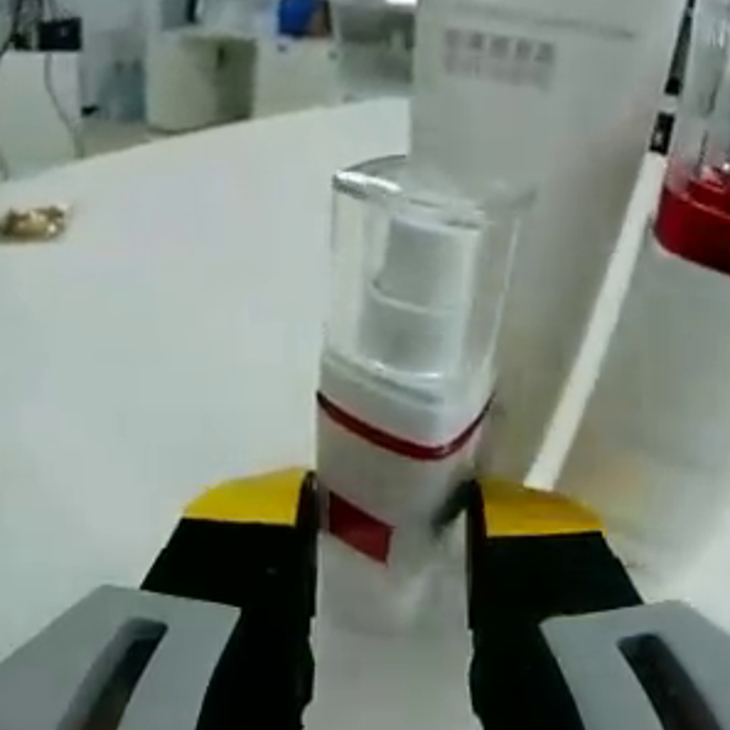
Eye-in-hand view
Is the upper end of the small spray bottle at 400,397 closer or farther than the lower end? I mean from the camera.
Closer

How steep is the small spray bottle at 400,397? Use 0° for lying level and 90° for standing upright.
81°

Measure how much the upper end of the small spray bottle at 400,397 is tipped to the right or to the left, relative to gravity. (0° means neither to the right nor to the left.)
1° to the right

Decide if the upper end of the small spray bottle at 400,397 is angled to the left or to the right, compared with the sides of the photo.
To the right

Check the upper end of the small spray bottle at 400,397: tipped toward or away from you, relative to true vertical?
Away from me

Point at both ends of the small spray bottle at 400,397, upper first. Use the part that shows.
435,162 and 361,629

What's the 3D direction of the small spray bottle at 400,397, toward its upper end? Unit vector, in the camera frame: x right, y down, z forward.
[0.10, -0.87, -0.48]

